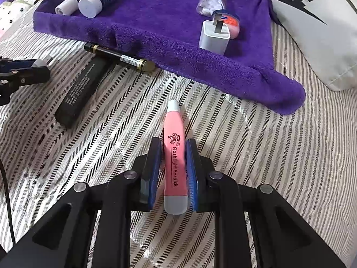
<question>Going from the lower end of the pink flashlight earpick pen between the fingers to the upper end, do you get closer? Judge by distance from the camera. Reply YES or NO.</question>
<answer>NO</answer>
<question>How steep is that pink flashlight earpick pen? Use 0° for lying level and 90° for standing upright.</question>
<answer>1 degree</answer>
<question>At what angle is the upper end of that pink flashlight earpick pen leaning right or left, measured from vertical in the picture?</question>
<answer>2 degrees left</answer>
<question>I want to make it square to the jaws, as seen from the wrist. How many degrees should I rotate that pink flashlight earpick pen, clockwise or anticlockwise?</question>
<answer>turn it 3 degrees clockwise</answer>
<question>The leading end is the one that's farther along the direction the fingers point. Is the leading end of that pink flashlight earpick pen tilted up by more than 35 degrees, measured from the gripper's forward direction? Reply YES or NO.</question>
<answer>YES</answer>
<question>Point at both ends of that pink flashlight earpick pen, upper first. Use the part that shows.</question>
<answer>(172, 100) and (177, 214)</answer>
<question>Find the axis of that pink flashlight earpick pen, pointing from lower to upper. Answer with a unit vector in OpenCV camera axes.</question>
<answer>[-0.05, -0.96, 0.27]</answer>
